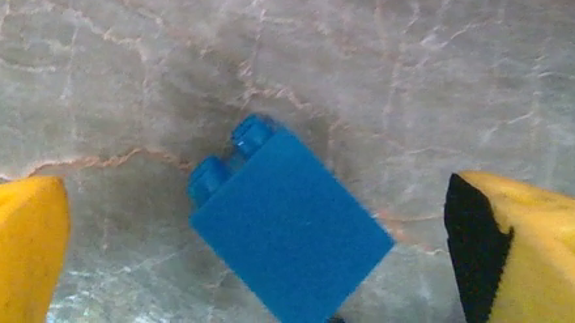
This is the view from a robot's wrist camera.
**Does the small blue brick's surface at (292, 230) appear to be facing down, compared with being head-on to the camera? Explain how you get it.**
Normal (right, down, forward): [0.13, 0.16, -0.98]
Result: Yes.

